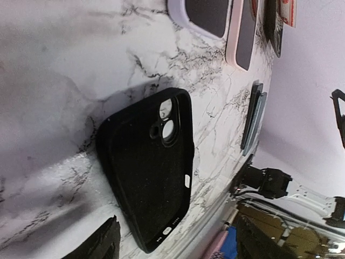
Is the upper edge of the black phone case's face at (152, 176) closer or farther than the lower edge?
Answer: closer
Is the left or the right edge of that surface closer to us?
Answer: left
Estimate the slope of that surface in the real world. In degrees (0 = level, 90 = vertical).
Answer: 2°
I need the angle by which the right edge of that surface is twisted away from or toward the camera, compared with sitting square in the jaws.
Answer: away by 55°
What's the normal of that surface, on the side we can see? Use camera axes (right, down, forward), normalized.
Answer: [0.81, 0.25, -0.53]
